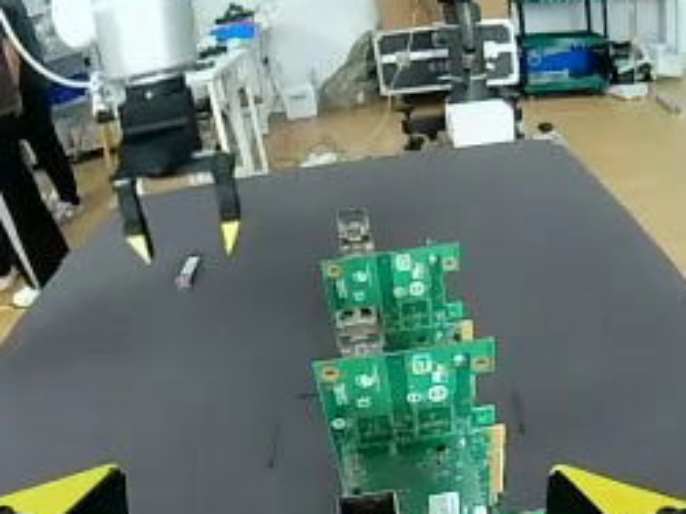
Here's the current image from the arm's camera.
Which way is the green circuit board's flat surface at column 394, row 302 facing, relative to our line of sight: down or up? down
